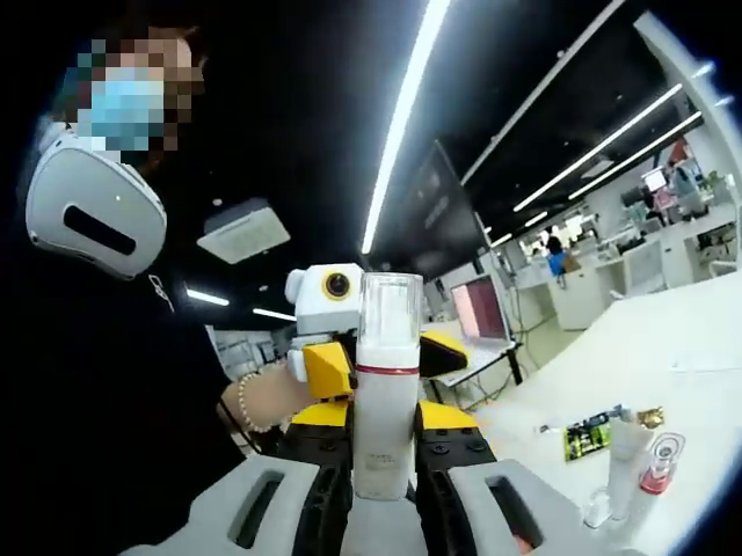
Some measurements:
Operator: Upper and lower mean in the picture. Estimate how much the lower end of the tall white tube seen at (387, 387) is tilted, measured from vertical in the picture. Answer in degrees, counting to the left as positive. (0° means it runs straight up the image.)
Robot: 4
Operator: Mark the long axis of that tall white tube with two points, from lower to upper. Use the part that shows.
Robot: (378, 499) and (394, 274)
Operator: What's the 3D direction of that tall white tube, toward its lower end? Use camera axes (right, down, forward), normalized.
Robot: [-0.07, 0.99, -0.11]
